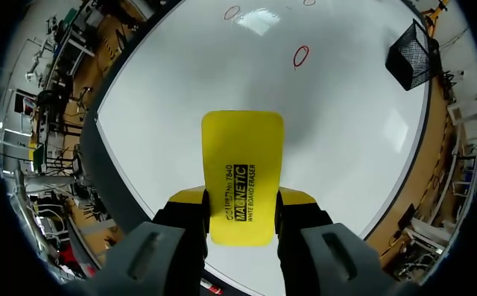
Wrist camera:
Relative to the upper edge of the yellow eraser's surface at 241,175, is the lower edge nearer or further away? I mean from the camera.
Further away
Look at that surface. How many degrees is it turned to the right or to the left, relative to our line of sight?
To the left by 1 deg
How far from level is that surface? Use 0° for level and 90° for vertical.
14 deg
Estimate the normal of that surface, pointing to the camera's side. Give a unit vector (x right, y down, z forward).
(-0.03, 0.18, -0.98)
